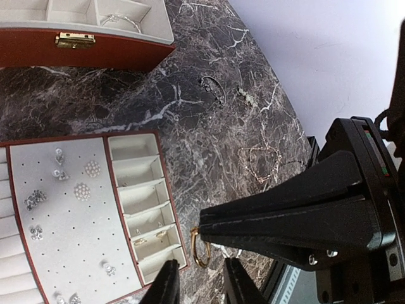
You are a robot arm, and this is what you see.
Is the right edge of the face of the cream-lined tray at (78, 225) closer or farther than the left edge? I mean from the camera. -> farther
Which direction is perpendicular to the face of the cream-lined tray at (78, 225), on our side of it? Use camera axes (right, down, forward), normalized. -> (0.68, -0.25, -0.69)
